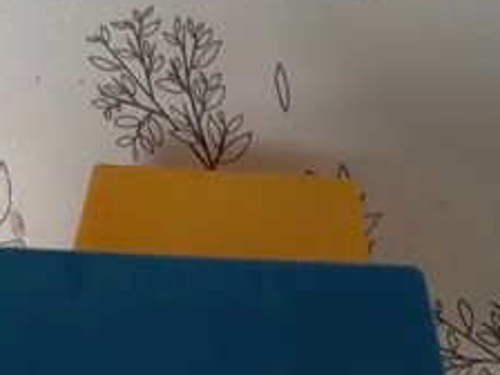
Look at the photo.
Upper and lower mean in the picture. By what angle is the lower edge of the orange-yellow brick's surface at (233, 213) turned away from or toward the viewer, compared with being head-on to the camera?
57° toward the viewer
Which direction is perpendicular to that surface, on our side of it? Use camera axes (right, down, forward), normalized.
x=0.05, y=-0.85, z=-0.52
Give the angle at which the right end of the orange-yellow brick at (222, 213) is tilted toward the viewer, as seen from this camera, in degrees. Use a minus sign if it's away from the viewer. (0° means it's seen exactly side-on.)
2
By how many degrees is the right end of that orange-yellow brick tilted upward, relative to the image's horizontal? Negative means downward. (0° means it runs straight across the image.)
-3
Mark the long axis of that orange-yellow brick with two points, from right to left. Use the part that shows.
(370, 221) and (76, 205)
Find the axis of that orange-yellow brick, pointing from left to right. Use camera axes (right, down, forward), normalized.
x=1.00, y=0.06, z=0.00
